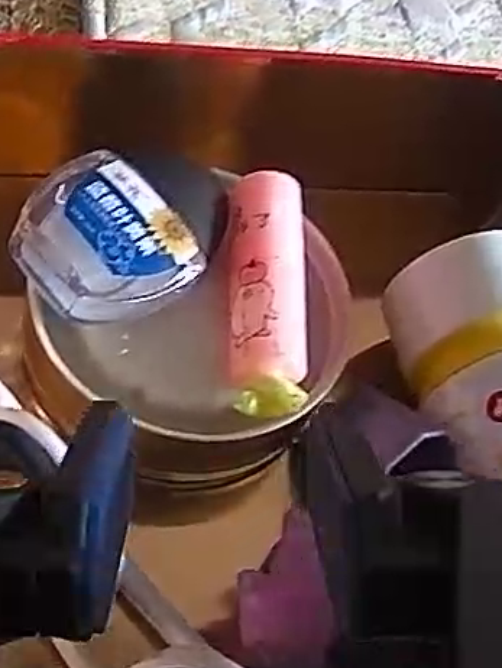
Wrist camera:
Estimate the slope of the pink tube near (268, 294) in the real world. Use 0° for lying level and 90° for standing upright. 5°
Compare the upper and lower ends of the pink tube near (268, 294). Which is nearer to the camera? Lower
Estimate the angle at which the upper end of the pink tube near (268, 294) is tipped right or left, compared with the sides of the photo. 1° left
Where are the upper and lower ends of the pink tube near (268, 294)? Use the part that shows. (265, 171) and (269, 417)
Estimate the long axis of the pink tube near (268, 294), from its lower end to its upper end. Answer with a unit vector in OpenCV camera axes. [-0.01, -0.90, 0.44]
